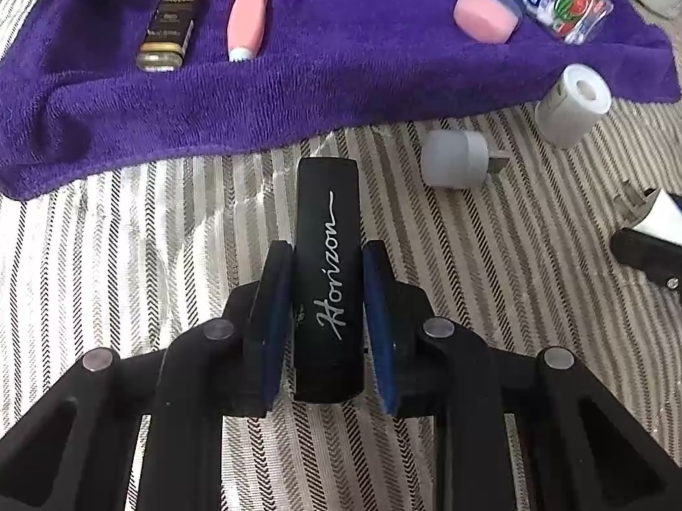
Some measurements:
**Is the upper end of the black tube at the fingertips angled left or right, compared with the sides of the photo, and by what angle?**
0 degrees

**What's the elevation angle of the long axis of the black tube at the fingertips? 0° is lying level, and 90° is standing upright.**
1 degree

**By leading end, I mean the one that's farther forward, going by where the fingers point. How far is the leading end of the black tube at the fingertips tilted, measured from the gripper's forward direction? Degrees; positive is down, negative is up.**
-43

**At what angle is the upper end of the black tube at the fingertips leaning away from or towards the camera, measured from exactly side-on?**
away by 14 degrees

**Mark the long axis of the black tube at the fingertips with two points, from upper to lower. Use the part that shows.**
(327, 157) and (327, 403)

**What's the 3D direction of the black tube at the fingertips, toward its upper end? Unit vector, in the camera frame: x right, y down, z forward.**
x=-0.01, y=-0.96, z=0.28

